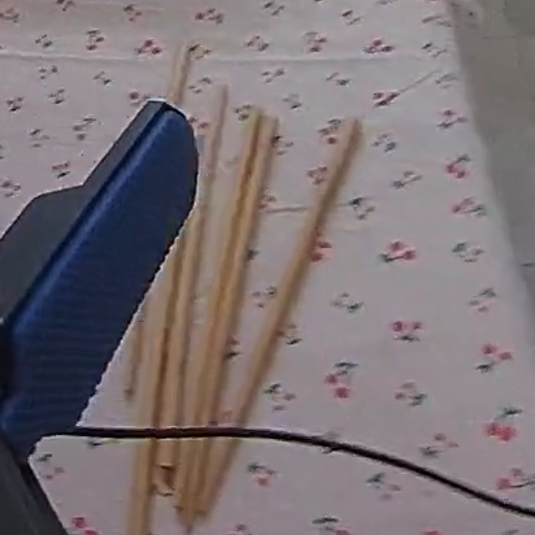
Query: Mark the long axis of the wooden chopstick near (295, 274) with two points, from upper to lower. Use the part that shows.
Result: (359, 121) and (234, 426)
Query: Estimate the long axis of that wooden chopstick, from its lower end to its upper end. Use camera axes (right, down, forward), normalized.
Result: x=0.37, y=-0.83, z=0.42
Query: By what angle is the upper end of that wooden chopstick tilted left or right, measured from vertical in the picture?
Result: Right by 22 deg.
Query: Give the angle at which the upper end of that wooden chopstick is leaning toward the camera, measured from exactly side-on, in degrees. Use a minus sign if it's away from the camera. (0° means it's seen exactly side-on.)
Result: -27
